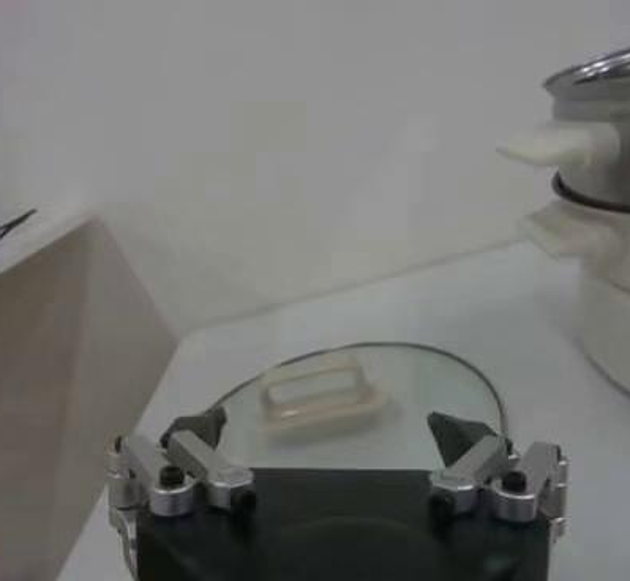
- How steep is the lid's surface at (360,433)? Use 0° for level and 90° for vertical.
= 2°
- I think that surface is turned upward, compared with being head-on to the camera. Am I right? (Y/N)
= Y
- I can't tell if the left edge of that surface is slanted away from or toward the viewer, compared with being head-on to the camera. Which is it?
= away
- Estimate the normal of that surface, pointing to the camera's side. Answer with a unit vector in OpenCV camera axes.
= (-0.24, -0.90, -0.37)
